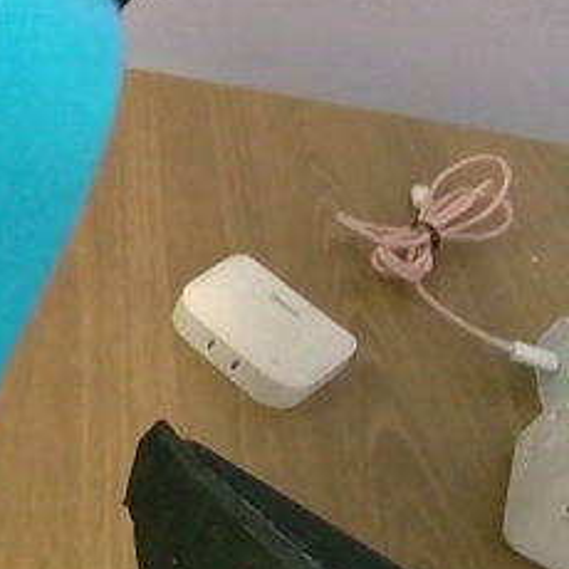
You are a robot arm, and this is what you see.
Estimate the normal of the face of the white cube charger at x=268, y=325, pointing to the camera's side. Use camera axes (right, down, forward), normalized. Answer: [0.38, -0.64, -0.67]
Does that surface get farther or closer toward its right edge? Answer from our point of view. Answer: Farther.
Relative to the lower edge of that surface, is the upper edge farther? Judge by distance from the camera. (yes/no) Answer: Yes.
